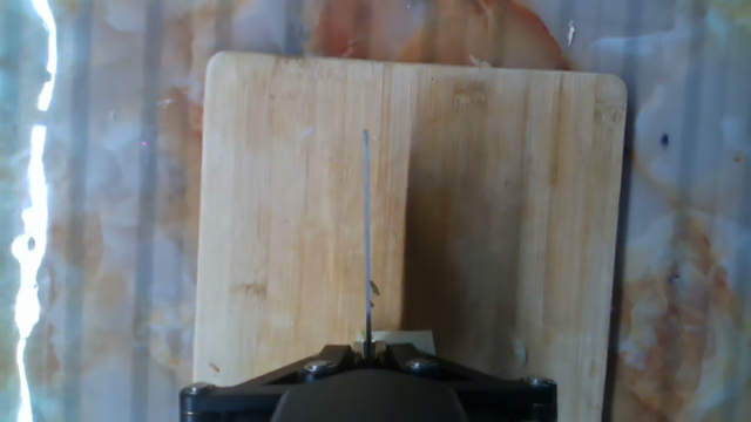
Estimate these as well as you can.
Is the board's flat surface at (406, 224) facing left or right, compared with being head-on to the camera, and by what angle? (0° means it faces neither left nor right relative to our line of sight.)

right by 6 degrees

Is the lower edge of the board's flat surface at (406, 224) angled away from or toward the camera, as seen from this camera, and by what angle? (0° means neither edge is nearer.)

away by 5 degrees

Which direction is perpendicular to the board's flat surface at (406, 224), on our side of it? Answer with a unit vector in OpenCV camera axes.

x=0.04, y=0.06, z=-1.00

